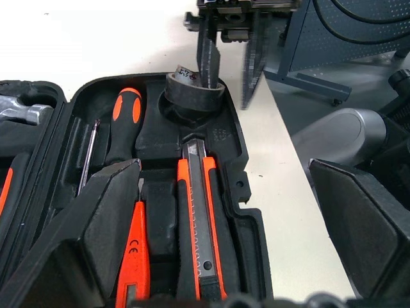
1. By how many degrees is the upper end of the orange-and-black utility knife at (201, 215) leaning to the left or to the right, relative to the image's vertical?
Left by 6°.
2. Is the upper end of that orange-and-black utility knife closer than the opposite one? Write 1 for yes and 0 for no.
0
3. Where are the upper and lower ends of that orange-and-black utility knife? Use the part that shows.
(193, 138) and (210, 301)
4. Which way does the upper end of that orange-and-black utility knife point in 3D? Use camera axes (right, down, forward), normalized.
(-0.10, -0.76, 0.64)
